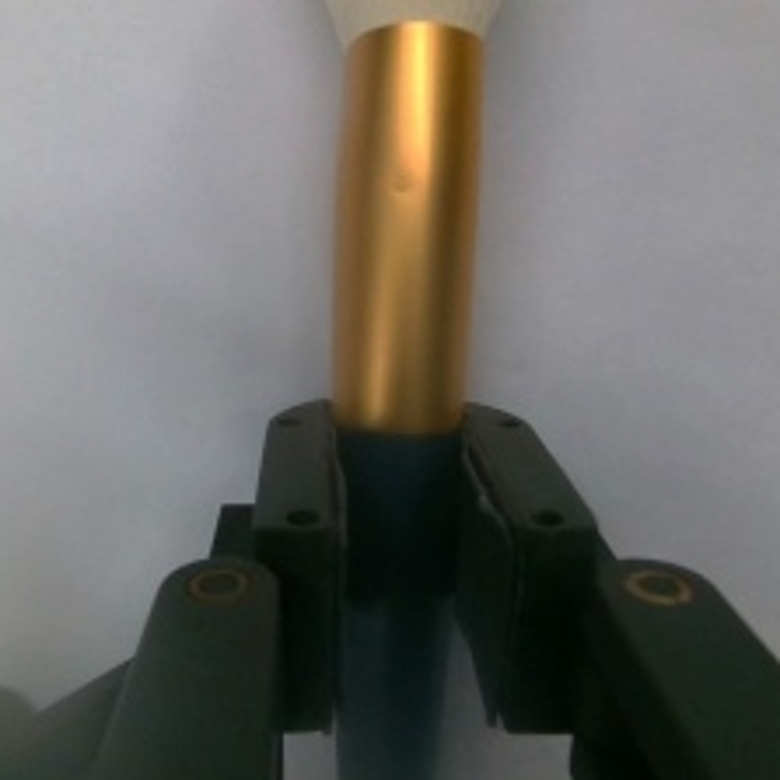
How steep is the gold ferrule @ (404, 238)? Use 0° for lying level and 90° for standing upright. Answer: 3 degrees
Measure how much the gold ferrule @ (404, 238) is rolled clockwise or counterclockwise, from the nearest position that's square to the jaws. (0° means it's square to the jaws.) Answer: 3 degrees CW
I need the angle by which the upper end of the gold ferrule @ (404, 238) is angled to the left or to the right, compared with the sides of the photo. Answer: 5 degrees right
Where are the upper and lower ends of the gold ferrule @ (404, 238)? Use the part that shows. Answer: (421, 22) and (389, 430)
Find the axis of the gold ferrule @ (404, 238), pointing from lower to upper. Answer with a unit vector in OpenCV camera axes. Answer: (0.08, -0.99, -0.12)
